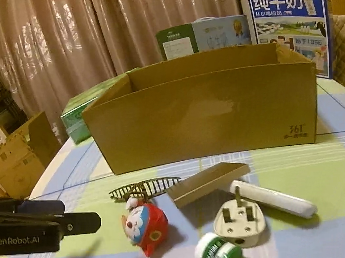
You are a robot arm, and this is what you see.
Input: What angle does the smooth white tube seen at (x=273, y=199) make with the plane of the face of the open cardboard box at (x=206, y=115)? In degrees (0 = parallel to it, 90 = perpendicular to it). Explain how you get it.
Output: Ends: left (x=229, y=184); right (x=316, y=214)
Axis, right to left (right, down, forward): x=-0.74, y=-0.12, z=0.66
Other normal: x=-0.14, y=0.49, z=-0.86
Result: 32 degrees
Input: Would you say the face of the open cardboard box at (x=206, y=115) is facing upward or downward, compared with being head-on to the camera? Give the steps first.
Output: Normal (right, down, forward): x=-0.14, y=0.49, z=-0.86
Result: downward
